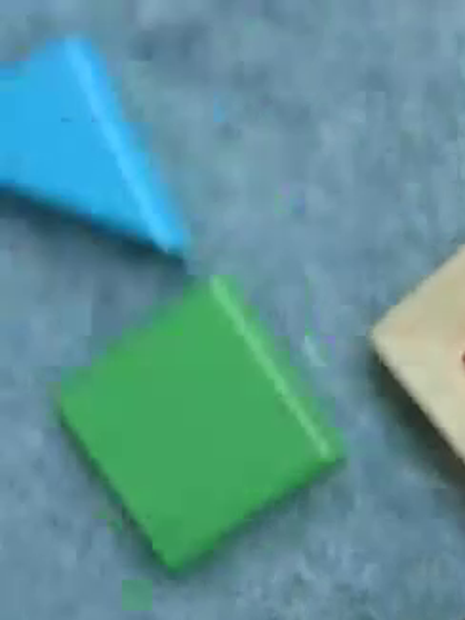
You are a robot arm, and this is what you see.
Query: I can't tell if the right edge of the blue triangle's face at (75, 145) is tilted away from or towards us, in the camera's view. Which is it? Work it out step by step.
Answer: Normal (right, down, forward): (-0.37, -0.03, -0.93)
Result: Towards us.
